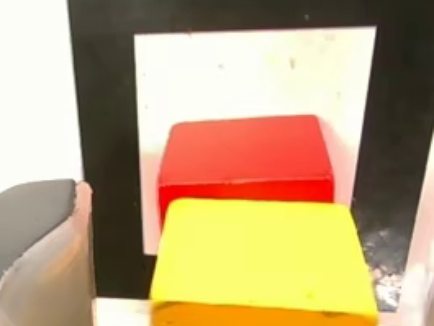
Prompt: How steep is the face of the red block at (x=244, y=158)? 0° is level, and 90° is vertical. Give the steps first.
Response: Normal (right, down, forward): [-0.04, -0.91, -0.42]
Up: [-0.02, 0.41, -0.91]
Result: 89 degrees

